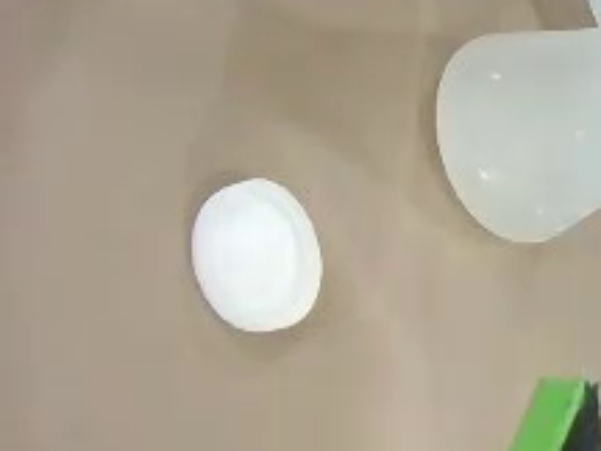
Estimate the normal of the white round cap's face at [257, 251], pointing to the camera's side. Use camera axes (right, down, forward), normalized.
x=0.64, y=-0.18, z=-0.74
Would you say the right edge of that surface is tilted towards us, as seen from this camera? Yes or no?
no
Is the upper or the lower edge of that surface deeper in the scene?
upper
